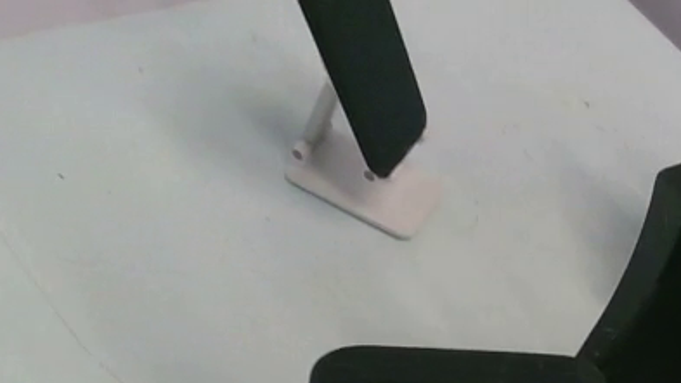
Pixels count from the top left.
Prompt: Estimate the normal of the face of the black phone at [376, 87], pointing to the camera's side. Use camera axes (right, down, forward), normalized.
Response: (0.74, 0.01, -0.67)

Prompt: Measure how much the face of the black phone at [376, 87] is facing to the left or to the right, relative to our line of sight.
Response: 51° to the right

